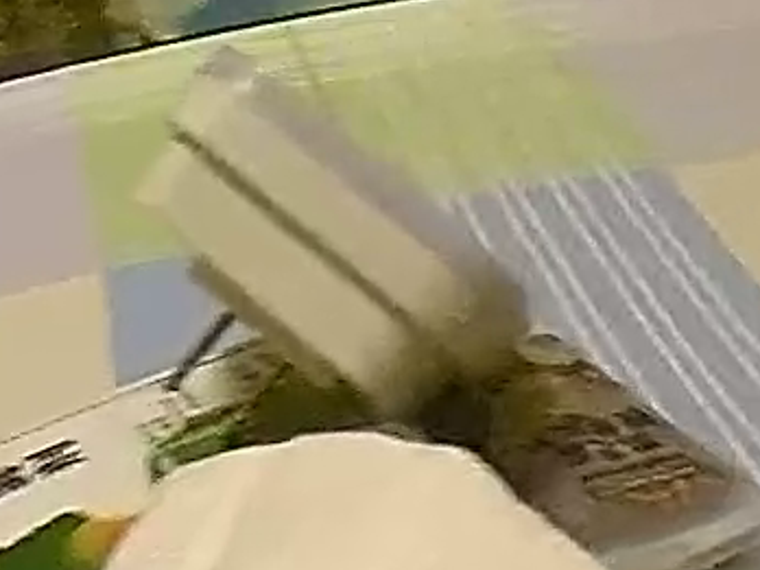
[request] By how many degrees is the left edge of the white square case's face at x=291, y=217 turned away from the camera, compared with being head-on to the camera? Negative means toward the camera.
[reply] 19
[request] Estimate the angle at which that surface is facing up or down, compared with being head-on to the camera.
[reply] 3° up.
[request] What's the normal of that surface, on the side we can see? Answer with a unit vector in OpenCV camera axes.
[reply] (-0.28, -0.02, -0.96)
